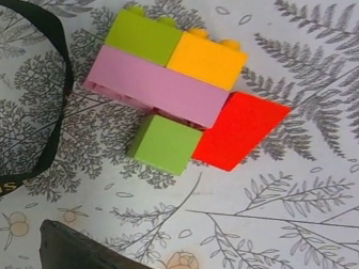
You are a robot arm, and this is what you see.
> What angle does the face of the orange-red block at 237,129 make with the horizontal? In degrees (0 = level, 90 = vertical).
41 deg.
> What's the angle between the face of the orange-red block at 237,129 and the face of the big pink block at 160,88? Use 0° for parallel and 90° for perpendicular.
40 deg.
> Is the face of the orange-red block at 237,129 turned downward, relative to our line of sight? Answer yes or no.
Yes.
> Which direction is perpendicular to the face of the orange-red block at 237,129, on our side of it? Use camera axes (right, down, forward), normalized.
[0.00, 0.62, -0.78]
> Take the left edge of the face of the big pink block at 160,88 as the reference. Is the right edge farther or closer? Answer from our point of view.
Farther.
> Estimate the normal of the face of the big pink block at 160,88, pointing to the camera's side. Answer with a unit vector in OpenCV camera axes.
[0.26, 0.02, -0.96]
